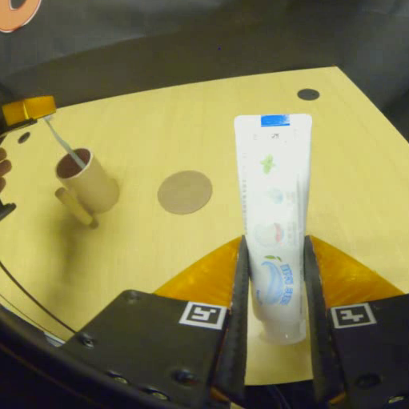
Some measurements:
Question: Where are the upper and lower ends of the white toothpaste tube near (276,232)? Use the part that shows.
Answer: (273,114) and (280,345)

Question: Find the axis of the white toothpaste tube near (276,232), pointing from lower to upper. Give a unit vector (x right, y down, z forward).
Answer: (-0.06, -0.95, -0.29)

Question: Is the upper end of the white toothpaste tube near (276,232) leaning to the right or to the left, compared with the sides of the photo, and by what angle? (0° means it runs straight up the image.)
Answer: 2 degrees left

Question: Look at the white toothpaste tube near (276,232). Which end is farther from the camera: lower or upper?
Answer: lower

